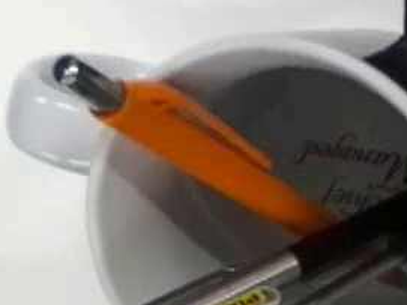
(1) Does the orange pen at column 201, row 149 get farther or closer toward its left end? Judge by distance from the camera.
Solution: closer
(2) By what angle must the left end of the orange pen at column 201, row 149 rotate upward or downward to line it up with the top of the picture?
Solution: turn it down by 33°
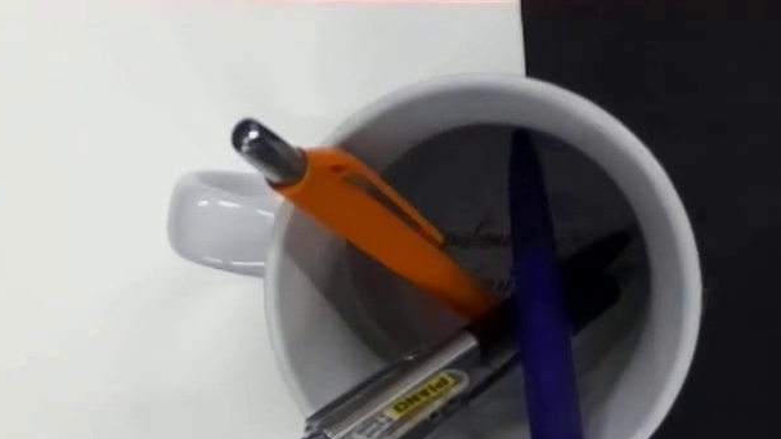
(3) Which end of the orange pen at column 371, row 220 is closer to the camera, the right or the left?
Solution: left
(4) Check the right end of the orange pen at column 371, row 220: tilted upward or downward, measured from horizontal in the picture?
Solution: down
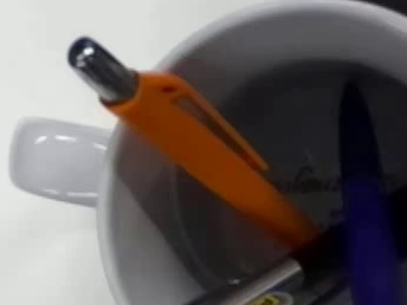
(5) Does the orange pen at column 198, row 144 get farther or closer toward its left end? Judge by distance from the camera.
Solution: closer
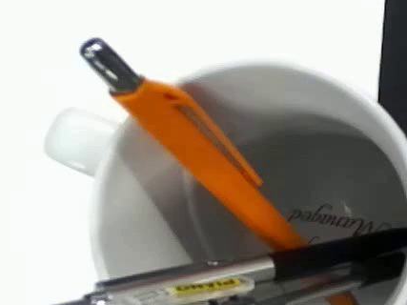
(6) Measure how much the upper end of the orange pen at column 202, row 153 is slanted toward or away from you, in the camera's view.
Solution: toward by 33°
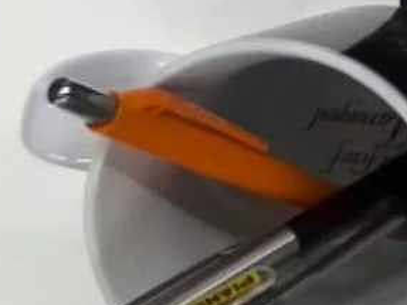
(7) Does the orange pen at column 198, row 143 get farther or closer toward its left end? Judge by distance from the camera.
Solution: closer
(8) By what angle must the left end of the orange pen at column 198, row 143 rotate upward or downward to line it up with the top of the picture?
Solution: turn it down by 23°
